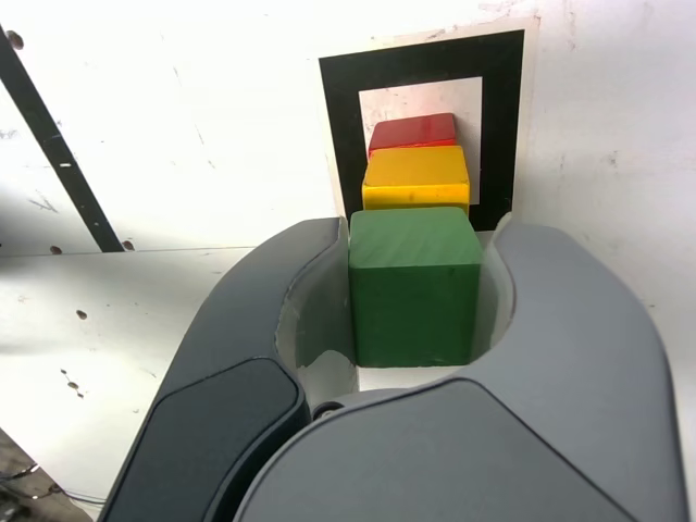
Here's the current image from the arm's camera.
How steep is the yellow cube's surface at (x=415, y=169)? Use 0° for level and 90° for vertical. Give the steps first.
Normal (right, down, forward): x=-0.13, y=-0.80, z=-0.58
Up: x=-0.15, y=0.57, z=-0.80
Result: 88°
